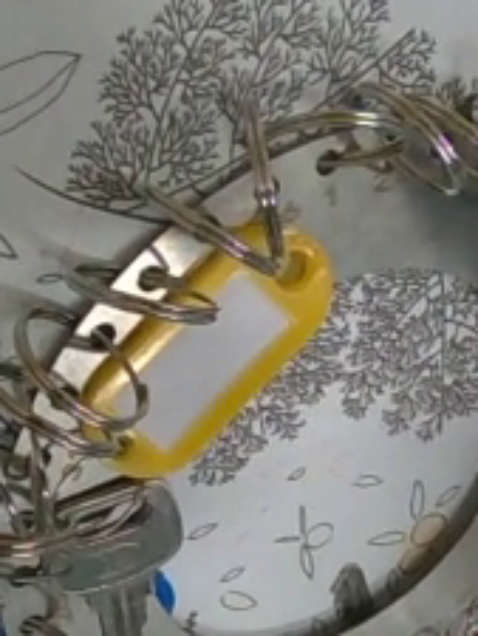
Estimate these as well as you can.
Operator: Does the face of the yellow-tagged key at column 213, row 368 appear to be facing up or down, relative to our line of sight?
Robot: down
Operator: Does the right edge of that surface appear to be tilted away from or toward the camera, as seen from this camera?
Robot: away
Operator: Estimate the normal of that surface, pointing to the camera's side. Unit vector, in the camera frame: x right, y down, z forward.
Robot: (0.38, 0.35, -0.86)
